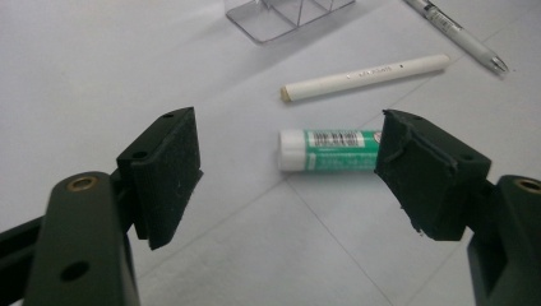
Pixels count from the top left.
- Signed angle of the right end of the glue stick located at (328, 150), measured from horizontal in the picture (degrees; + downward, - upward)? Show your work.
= Ends: right (380, 152); left (279, 149)
Result: 2
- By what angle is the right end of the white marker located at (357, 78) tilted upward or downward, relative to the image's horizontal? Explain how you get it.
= Ends: right (449, 59); left (280, 95)
Result: up by 12 deg
